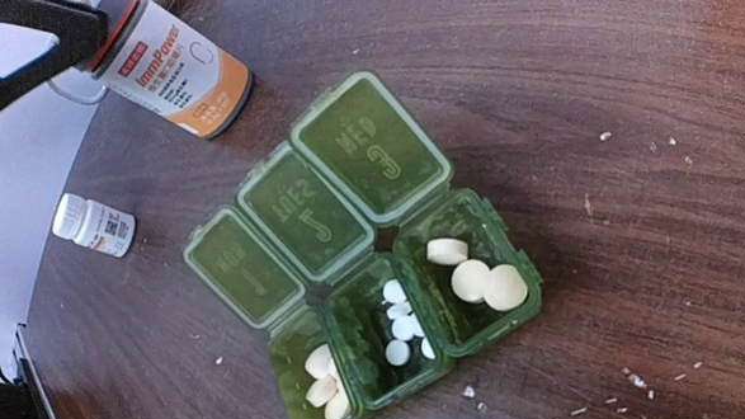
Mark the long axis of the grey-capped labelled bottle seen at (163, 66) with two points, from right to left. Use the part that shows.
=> (235, 117) and (90, 16)
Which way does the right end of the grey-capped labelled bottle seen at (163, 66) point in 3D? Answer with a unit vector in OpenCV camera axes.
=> [0.52, 0.42, 0.75]
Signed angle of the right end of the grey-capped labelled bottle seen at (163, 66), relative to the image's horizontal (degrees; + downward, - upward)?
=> 35
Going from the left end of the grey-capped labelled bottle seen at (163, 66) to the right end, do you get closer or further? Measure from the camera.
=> further
